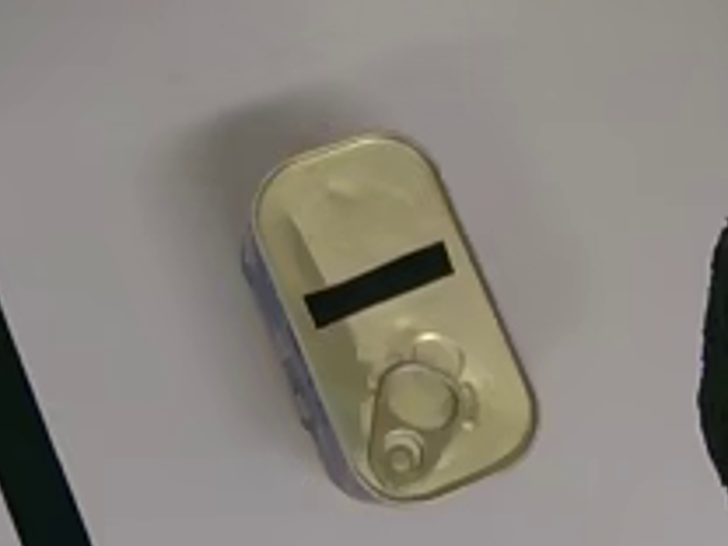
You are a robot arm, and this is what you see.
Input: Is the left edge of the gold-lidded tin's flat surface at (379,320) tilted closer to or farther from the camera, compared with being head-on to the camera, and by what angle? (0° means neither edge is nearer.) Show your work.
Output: Normal (right, down, forward): (0.17, -0.19, -0.97)
Result: 11° closer to the camera
